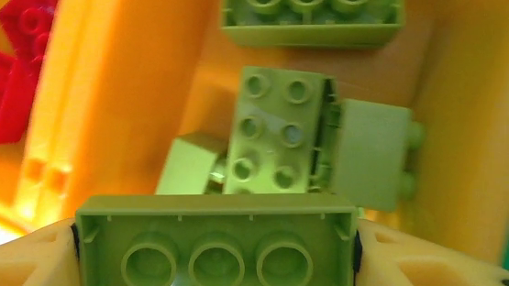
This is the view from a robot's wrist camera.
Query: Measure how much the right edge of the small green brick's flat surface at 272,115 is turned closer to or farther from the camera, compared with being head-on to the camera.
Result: Closer by 5 degrees
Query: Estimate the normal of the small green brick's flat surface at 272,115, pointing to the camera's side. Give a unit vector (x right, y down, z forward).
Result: x=-0.15, y=0.08, z=-0.99
